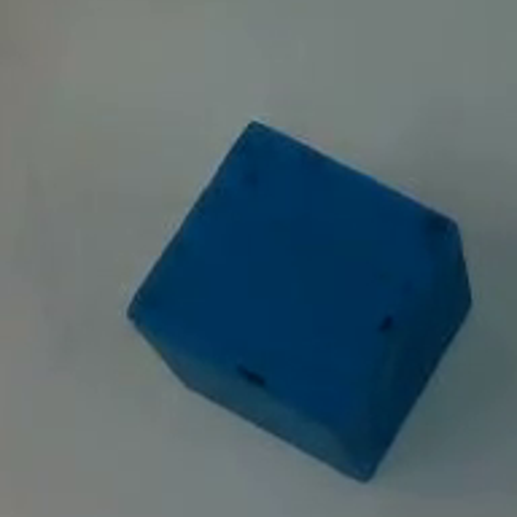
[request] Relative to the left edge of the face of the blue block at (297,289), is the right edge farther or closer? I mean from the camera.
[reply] closer
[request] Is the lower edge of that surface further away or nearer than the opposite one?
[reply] nearer
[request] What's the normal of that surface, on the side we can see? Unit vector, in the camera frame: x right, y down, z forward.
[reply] [-0.19, -0.37, -0.91]
